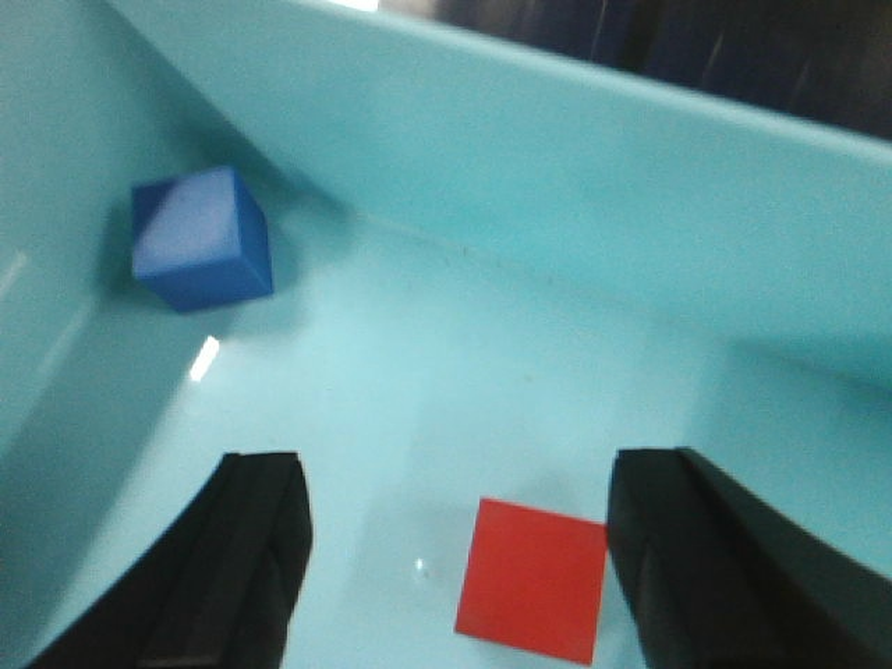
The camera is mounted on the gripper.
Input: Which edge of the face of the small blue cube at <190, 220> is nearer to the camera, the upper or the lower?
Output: Lower.
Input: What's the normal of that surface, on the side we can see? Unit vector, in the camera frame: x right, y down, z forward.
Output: (-0.05, -0.37, -0.93)
